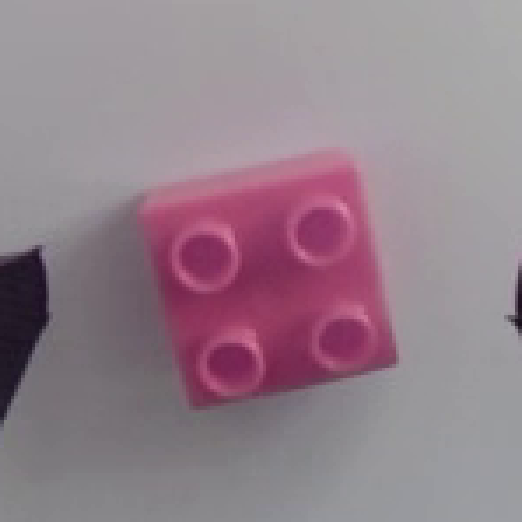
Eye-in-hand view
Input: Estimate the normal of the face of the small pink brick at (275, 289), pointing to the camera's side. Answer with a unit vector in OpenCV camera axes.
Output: (0.04, 0.22, -0.97)
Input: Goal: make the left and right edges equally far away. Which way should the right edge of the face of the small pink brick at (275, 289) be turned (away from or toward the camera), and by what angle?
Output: turn it toward the camera by 3°
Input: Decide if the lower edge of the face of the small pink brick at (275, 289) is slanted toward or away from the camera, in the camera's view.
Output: away
